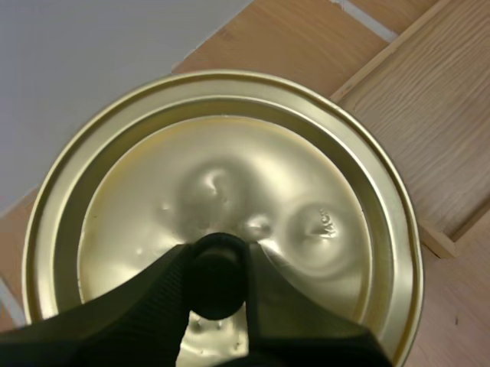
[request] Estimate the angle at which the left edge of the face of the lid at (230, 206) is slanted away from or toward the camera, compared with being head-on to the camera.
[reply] away from the camera by 7 deg
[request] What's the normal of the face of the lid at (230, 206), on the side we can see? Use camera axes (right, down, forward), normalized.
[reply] (-0.08, -0.06, -0.99)
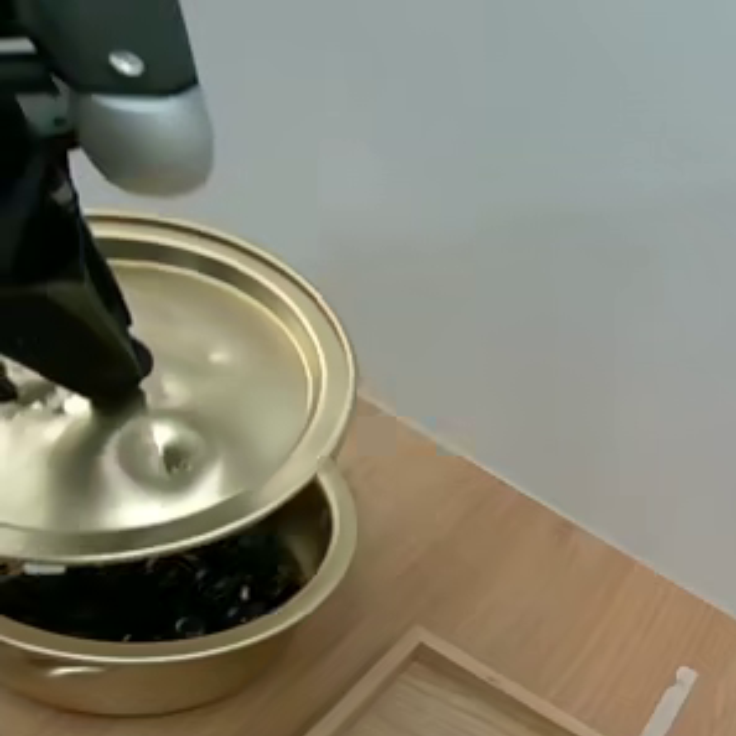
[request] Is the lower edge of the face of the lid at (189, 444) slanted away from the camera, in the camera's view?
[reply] nope
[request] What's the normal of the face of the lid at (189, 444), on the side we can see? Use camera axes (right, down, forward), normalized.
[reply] (0.03, -0.71, -0.70)
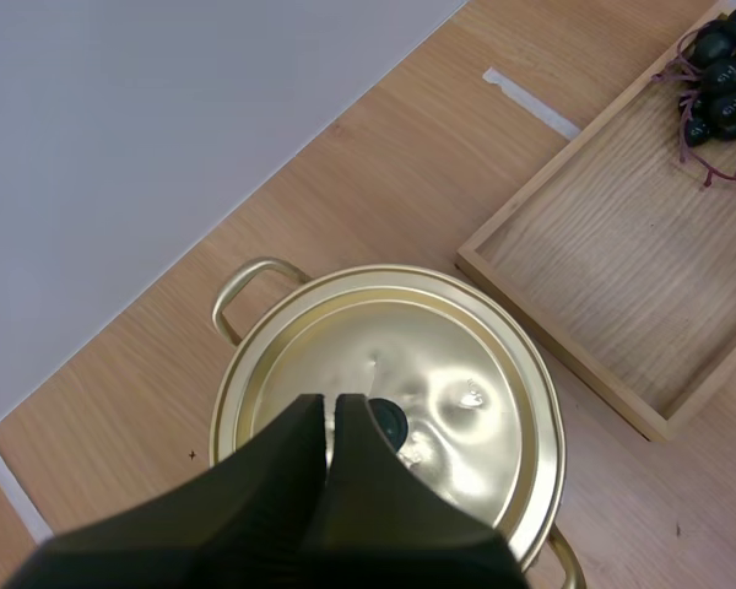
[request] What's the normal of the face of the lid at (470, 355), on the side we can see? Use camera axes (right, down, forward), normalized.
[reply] (-0.15, -0.26, -0.95)
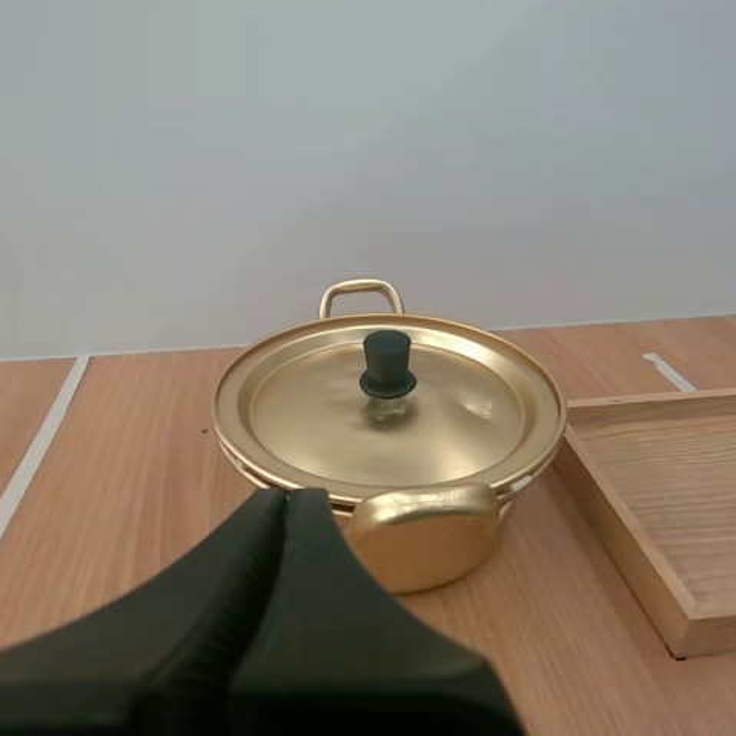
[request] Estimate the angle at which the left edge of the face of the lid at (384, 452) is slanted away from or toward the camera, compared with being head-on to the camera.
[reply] toward the camera by 3 deg
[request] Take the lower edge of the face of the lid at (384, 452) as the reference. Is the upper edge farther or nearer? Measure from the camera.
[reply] farther
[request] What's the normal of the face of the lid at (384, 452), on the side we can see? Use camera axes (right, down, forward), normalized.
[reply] (0.01, -0.86, -0.51)
